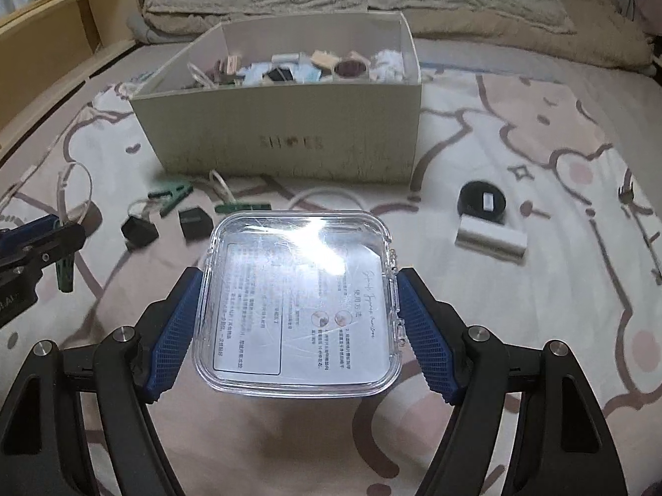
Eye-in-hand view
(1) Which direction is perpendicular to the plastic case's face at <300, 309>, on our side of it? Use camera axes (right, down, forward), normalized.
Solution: [0.05, -0.41, -0.91]
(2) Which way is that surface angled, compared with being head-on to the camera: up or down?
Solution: Up.
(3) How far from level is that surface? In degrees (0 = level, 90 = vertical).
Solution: 13 degrees.
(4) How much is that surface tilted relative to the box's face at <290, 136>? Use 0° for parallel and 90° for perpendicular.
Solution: 82 degrees.
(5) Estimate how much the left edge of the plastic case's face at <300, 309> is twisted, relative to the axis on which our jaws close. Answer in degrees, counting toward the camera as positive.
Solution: -2
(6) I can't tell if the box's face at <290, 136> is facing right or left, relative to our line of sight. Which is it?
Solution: Left.
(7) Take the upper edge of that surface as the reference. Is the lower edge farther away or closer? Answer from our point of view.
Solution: Farther away.
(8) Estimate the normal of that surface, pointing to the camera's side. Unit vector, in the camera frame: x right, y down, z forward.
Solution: [-0.15, 0.83, -0.53]
